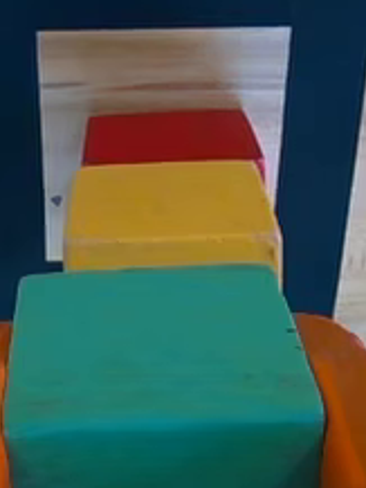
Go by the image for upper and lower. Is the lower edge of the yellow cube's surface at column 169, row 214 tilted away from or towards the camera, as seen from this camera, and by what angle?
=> Towards the camera by 65 deg.
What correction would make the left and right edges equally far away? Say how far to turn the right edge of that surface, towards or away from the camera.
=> Turn it towards the camera by 3 deg.
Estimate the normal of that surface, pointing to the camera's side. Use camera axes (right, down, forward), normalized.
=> x=0.03, y=-0.89, z=-0.45
